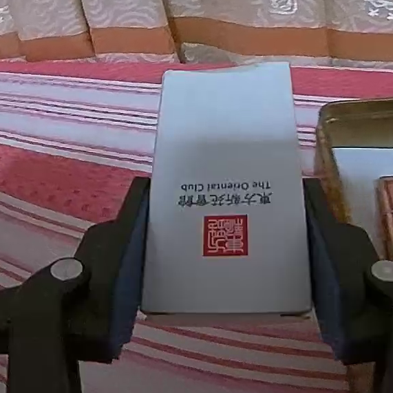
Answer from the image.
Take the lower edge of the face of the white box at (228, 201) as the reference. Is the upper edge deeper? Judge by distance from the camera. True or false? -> True.
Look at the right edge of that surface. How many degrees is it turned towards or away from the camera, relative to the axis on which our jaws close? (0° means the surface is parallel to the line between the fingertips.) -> Towards by 5 degrees.
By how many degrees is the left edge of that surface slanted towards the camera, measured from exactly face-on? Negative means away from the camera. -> -5
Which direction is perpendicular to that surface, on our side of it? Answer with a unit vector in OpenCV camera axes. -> (-0.14, -0.40, -0.91)
